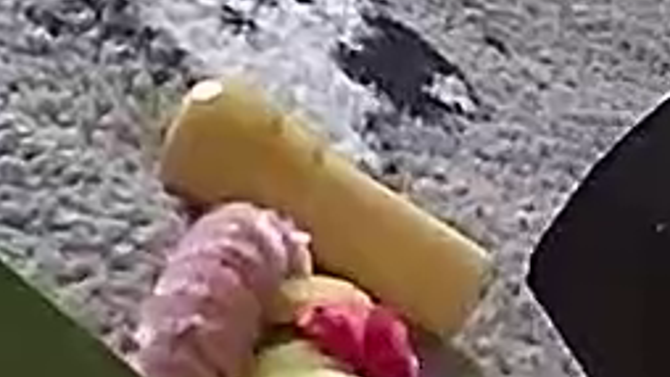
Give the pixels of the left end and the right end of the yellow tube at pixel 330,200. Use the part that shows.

179,102 and 476,303

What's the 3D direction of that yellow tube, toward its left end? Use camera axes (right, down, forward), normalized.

(-0.85, -0.52, -0.11)

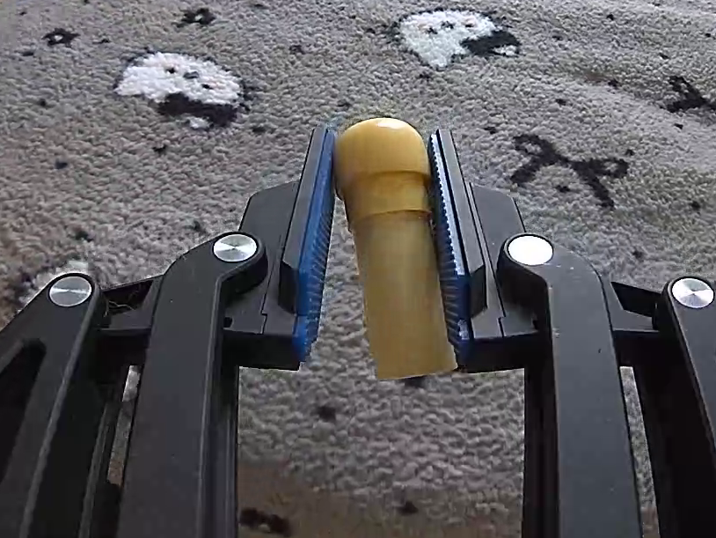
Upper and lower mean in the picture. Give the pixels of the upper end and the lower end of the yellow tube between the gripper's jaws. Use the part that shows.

370,119 and 419,377

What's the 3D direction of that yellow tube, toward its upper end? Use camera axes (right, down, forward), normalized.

(-0.16, -0.98, 0.09)

